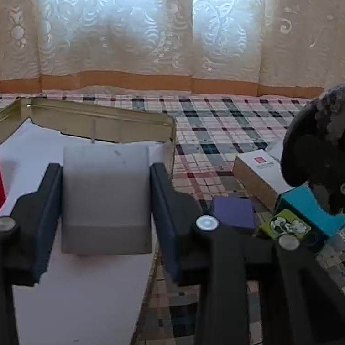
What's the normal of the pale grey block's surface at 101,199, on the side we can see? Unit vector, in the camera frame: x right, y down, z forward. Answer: [0.20, -0.22, -0.95]
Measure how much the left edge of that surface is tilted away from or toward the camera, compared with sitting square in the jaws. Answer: away by 2°
